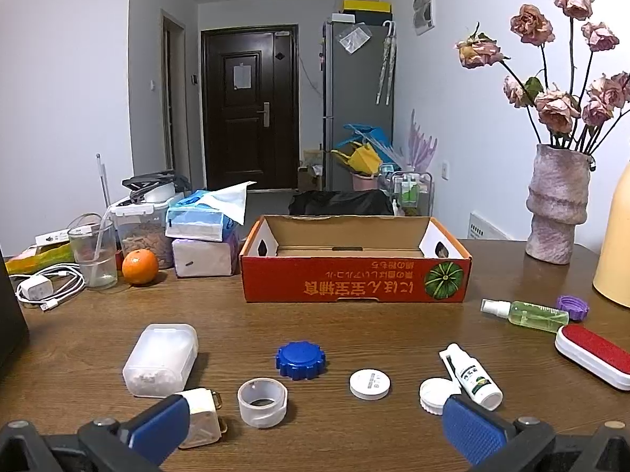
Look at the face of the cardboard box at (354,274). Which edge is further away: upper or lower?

The lower edge.

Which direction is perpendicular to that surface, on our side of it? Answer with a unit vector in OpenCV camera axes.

(0.00, 0.34, -0.94)

